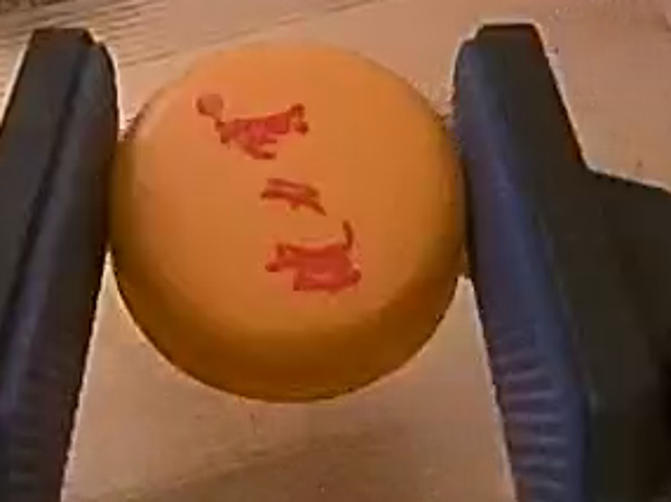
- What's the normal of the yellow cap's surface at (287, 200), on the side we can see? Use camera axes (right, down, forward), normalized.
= x=0.05, y=-0.36, z=-0.93
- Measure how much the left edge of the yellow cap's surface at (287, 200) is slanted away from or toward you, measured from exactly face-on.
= 1 deg toward me
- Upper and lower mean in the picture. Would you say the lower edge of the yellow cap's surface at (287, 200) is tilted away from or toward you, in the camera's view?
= Toward me
